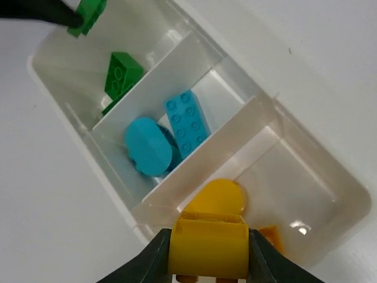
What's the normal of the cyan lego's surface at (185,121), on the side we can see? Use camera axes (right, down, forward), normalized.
[-0.37, -0.28, -0.89]

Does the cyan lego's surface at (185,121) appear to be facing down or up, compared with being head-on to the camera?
Up

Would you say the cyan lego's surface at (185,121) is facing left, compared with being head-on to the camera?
Yes

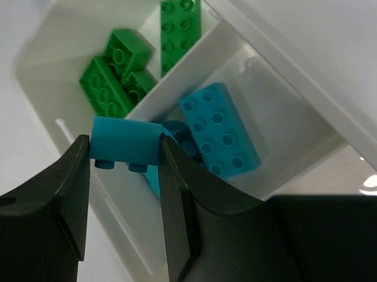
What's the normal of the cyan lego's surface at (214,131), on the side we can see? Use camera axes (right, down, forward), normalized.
[-0.38, 0.10, -0.92]

